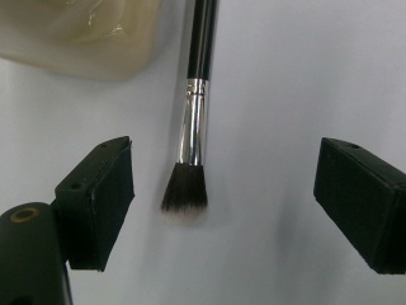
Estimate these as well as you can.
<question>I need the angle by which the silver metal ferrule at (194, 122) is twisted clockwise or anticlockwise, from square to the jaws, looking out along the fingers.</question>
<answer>5° clockwise</answer>
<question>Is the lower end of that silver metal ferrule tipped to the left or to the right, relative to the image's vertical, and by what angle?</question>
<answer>4° left</answer>
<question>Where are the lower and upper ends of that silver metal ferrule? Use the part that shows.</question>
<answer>(191, 164) and (198, 79)</answer>
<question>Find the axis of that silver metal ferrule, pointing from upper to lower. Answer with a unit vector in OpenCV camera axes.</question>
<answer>x=-0.08, y=0.99, z=0.11</answer>
